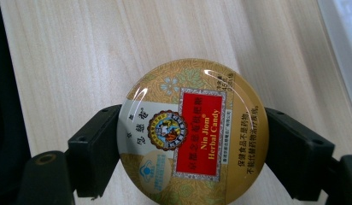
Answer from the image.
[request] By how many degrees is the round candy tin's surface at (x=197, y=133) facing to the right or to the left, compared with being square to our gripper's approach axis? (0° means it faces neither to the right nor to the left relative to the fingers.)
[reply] to the left by 3°
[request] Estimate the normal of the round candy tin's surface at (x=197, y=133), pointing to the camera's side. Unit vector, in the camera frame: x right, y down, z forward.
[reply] [-0.02, -0.01, -1.00]
